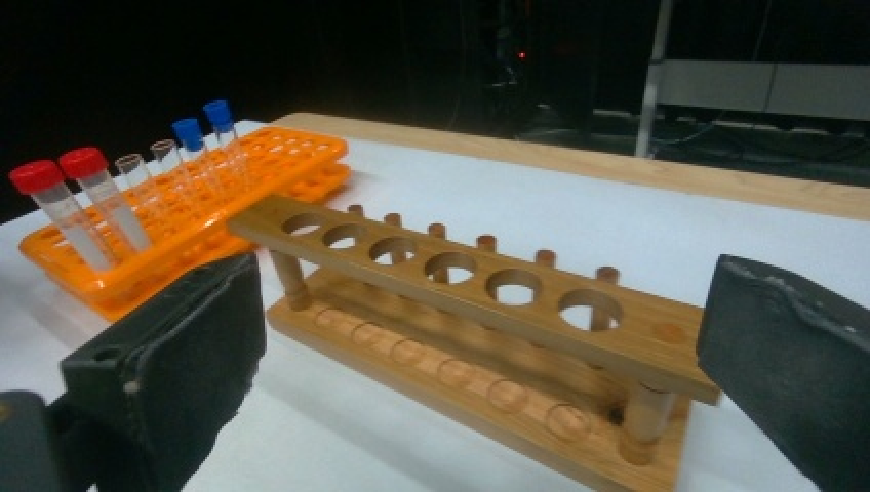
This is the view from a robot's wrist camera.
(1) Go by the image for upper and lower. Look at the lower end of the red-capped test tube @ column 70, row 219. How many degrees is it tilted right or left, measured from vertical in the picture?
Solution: 37° right.
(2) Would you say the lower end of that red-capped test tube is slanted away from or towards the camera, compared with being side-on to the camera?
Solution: Away from the camera.
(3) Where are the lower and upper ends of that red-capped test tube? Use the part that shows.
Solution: column 108, row 269 and column 27, row 163
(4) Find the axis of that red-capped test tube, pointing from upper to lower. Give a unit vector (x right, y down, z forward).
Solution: [0.06, 0.75, 0.66]
